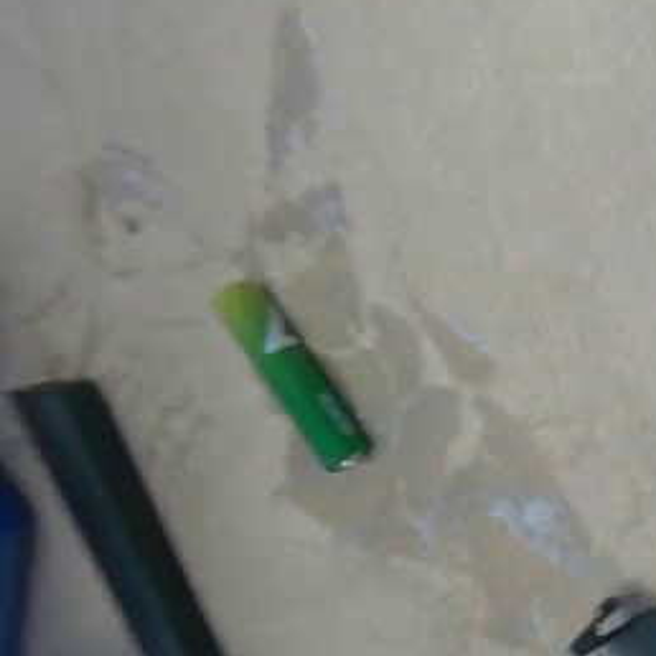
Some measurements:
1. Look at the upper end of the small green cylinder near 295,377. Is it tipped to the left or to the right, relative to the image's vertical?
To the left.
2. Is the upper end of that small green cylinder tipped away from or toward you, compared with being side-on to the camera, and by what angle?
19° away from me.
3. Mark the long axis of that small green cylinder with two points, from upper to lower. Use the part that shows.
231,285 and 354,463
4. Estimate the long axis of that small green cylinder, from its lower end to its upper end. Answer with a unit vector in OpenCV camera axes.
[-0.49, -0.80, 0.34]
